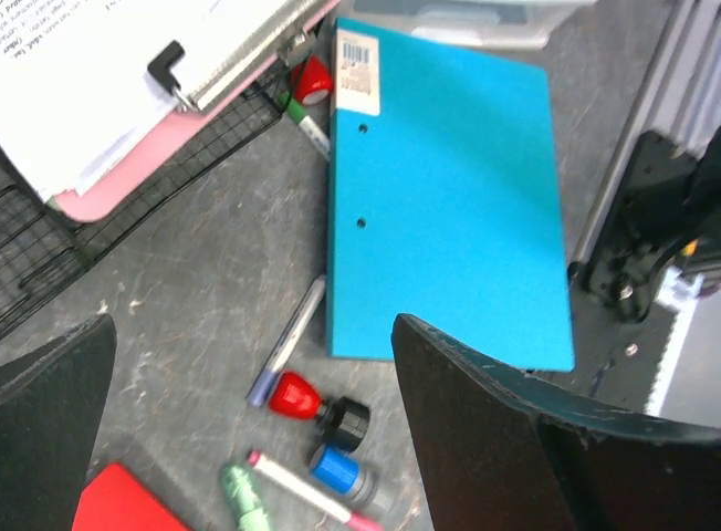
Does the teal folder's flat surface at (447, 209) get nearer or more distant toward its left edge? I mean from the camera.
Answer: Nearer.
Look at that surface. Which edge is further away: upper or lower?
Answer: Upper.
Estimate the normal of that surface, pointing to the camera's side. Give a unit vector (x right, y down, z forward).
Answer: x=0.45, y=-0.20, z=-0.87
